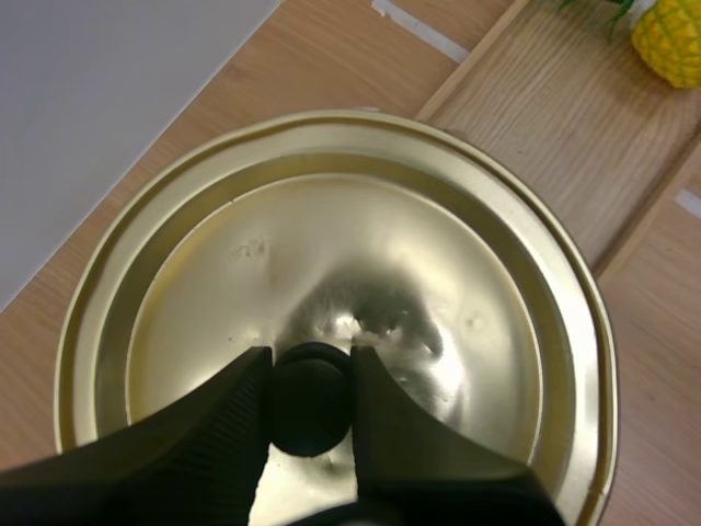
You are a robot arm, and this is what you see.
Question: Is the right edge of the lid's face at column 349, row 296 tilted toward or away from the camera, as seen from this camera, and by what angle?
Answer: toward by 6°

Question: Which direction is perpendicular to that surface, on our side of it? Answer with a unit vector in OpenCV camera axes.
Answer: (-0.11, -0.04, -0.99)

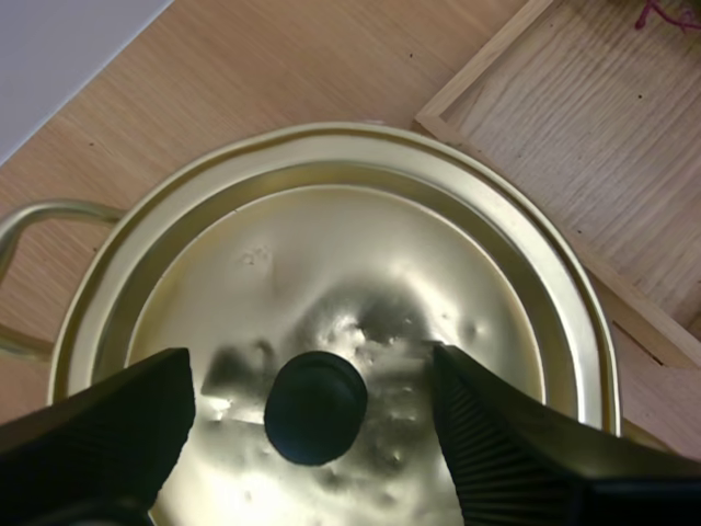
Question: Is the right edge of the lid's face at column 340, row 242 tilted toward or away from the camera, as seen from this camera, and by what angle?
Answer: toward by 6°

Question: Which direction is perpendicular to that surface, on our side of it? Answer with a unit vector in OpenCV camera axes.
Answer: (-0.08, -0.18, -0.98)

